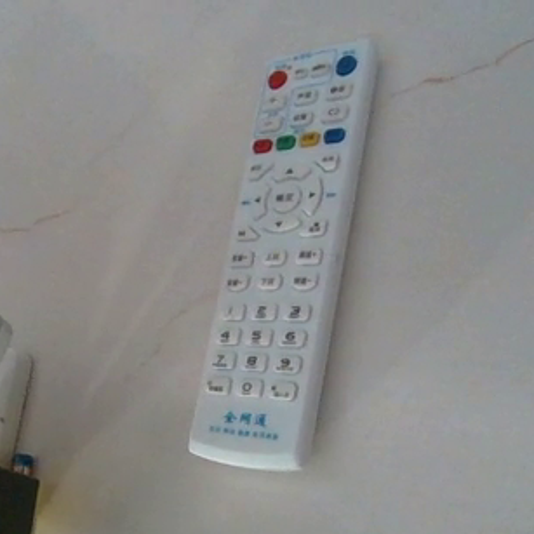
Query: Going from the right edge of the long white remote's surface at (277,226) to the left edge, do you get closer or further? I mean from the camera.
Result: Further.
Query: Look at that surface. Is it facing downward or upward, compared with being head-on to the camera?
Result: Up.
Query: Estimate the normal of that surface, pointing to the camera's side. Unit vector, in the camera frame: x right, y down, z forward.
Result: [-0.39, -0.42, -0.82]
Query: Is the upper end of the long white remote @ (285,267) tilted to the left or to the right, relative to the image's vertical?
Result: Right.
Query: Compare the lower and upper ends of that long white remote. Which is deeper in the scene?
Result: Upper.
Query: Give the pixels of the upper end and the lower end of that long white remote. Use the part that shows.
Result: (329,36) and (246,469)
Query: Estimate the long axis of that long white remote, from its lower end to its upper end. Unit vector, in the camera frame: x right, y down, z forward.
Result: [0.16, -0.91, 0.38]
